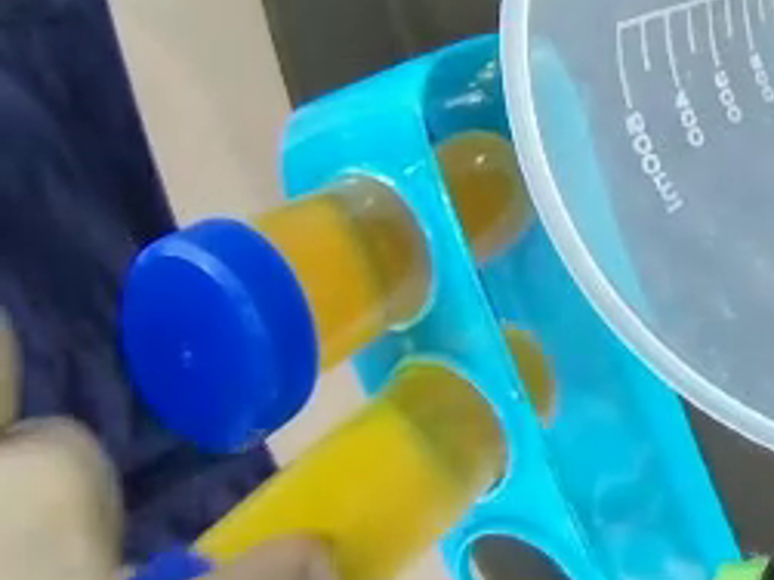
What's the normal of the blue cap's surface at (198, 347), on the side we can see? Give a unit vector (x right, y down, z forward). [-0.48, 0.25, -0.84]
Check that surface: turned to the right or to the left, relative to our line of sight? Left.
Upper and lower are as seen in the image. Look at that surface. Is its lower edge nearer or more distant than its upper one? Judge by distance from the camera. More distant.
